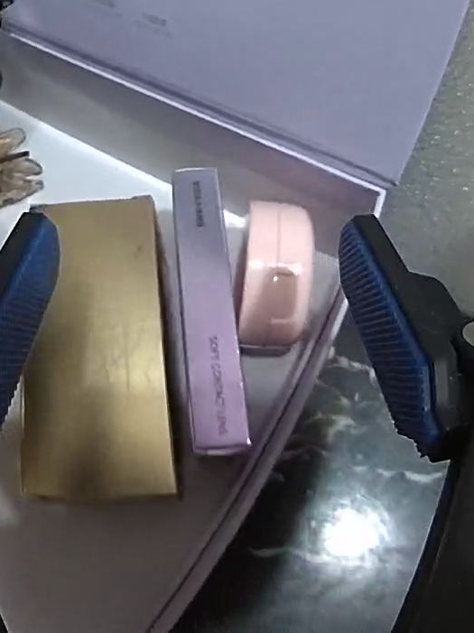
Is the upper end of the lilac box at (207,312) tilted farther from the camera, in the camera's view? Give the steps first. Ends: upper (194,168); lower (220,455)
Axis, lower to upper (right, down, forward): [-0.11, -0.95, 0.29]
Result: yes
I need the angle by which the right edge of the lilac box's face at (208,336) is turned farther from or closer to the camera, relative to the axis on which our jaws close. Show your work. Normal (right, down, forward): [0.11, -0.30, -0.95]
Line between the fingertips: [1.00, -0.01, 0.07]
Result: farther by 3 degrees
